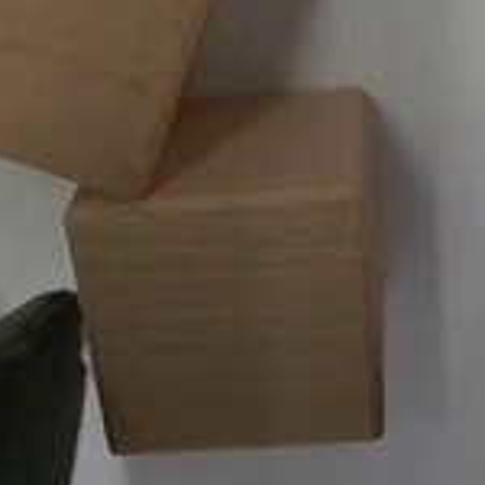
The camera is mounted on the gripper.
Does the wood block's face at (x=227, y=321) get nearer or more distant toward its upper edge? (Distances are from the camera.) Nearer.
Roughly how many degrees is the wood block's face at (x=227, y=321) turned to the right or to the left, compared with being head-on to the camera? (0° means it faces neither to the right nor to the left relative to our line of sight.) Left by 4°.
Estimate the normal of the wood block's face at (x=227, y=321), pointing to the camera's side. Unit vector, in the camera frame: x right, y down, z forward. (-0.06, 0.45, -0.89)
